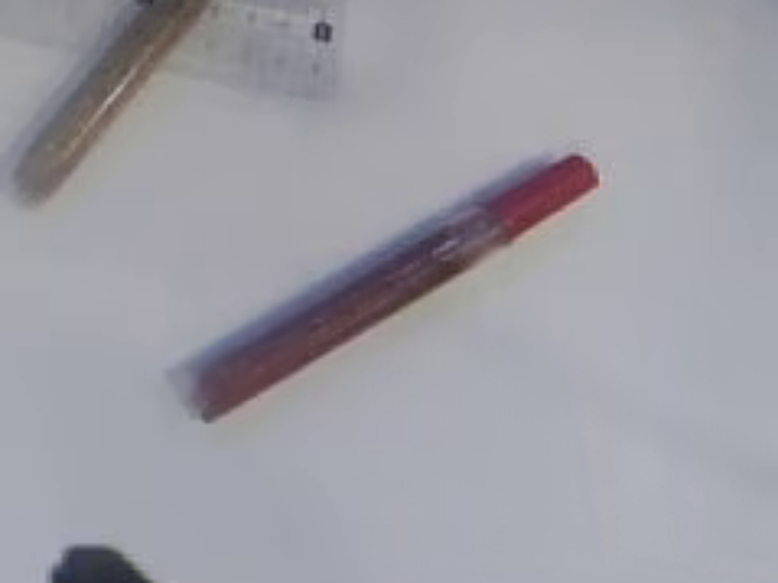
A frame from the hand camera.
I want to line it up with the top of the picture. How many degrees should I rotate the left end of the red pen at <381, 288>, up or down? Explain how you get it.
Ends: left <189, 402>; right <590, 163>
Result: turn it 31 degrees up

